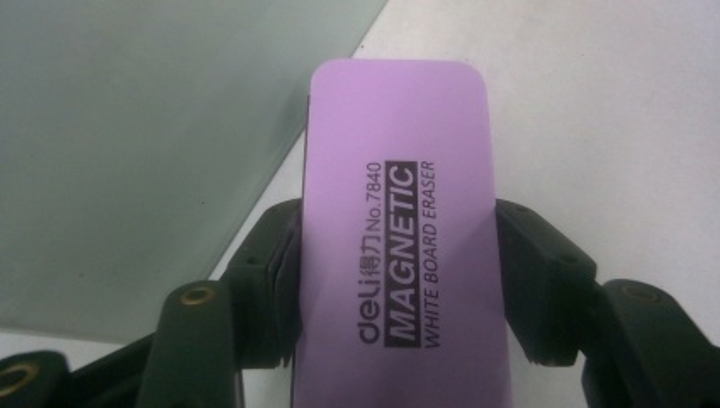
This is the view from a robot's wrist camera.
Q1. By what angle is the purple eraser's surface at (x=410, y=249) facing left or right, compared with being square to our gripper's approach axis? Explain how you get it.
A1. Normal (right, down, forward): [0.05, -0.24, -0.97]
Fingers: [0.00, -0.30, 0.95]
Result: right by 3 degrees

